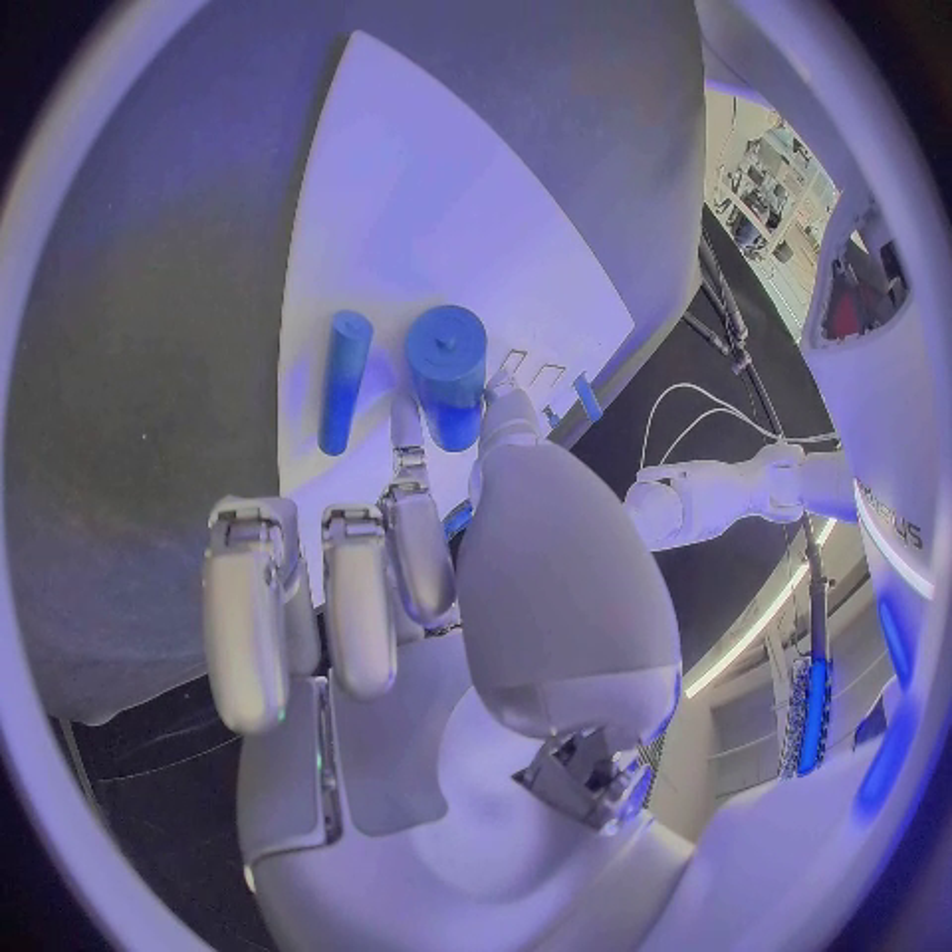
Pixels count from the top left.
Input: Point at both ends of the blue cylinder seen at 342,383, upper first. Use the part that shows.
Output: 355,312 and 332,455
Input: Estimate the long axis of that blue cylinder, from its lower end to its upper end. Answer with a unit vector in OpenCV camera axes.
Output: [0.47, -0.60, -0.64]
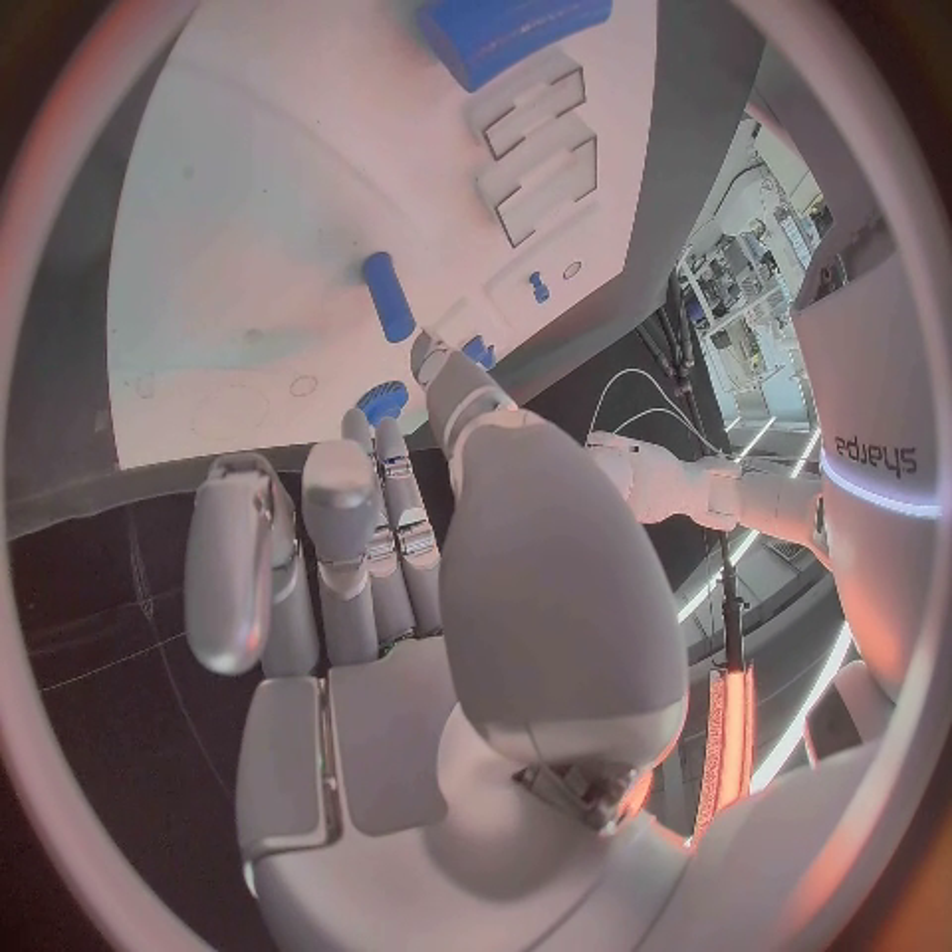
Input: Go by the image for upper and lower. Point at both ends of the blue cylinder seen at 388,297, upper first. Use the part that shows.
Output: 372,254 and 404,339
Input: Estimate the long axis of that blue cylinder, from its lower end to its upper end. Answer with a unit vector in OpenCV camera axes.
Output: [-0.44, -0.89, 0.05]
